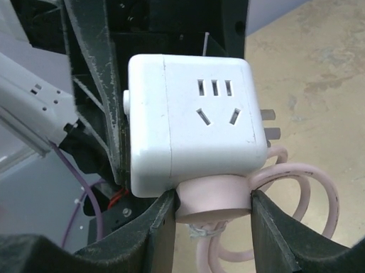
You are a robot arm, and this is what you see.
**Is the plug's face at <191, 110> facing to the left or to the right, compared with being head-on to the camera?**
to the right

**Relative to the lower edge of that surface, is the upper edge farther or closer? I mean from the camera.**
farther

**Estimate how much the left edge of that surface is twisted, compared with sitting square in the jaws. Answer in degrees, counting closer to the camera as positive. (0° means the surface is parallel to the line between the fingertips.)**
14

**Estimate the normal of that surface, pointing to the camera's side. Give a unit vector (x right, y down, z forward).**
[0.14, -0.38, -0.91]

